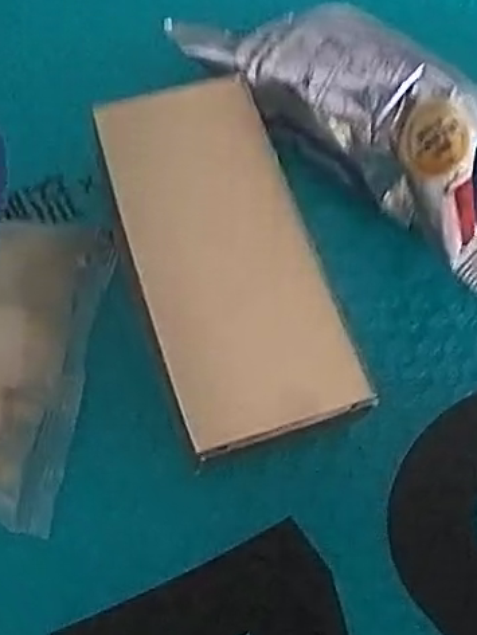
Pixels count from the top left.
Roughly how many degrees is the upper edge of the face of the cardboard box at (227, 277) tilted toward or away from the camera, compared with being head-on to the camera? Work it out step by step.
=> Normal (right, down, forward): x=0.07, y=-0.30, z=-0.95
Result: 21 deg away
